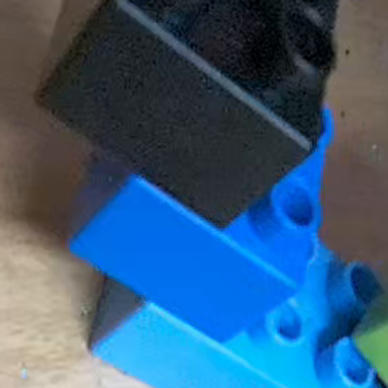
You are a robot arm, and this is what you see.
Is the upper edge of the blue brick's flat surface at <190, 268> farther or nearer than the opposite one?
nearer

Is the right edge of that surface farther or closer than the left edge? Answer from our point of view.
closer

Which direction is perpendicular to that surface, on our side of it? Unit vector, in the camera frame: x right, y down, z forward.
x=-0.18, y=0.66, z=-0.73

